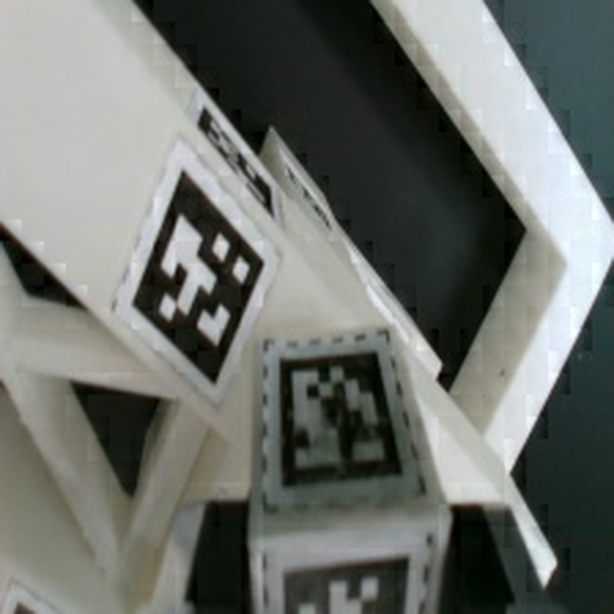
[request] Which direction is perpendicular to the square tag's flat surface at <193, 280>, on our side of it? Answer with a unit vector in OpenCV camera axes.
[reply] (0.14, 0.34, -0.93)
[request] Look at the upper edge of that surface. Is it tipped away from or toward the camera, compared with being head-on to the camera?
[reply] toward
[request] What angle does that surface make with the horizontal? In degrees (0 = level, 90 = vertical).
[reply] 2 degrees
